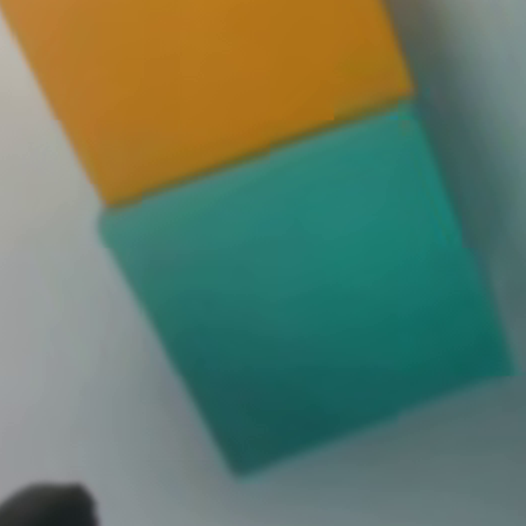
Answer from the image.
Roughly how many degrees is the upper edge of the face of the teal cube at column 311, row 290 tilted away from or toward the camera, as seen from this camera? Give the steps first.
Normal (right, down, forward): x=-0.01, y=0.43, z=-0.90
Result: toward the camera by 27°
